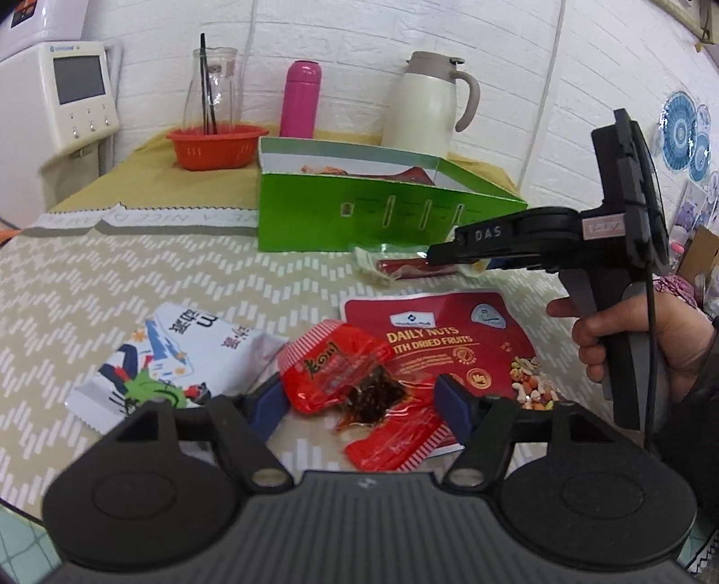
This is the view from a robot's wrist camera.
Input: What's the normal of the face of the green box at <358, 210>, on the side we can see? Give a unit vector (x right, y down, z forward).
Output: [0.28, 0.57, -0.77]
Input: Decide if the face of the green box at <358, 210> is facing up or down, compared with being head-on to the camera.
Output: down
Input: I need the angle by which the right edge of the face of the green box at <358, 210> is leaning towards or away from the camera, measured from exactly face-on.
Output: away by 17 degrees
